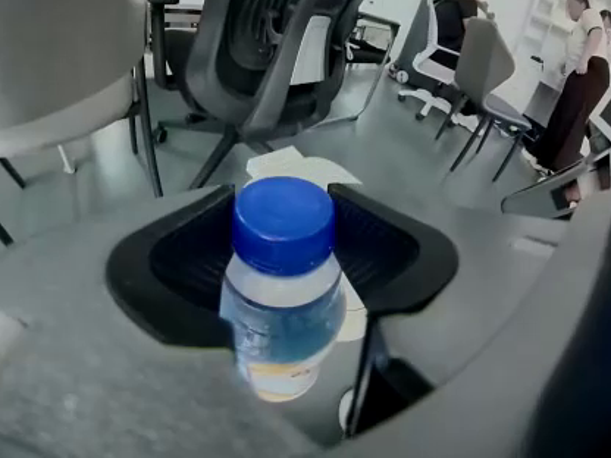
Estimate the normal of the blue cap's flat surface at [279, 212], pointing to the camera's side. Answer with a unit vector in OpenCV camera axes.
x=0.12, y=-0.49, z=-0.86
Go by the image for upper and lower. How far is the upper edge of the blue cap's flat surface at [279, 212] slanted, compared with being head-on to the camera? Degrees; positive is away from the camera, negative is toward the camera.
33
